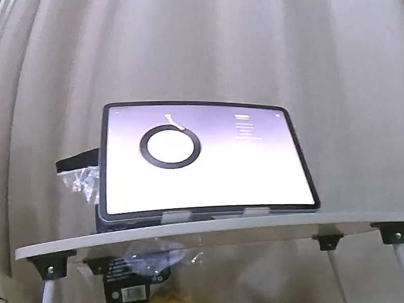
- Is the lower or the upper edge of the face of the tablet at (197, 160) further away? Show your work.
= Normal (right, down, forward): (0.18, -0.68, -0.71)
Result: the upper edge
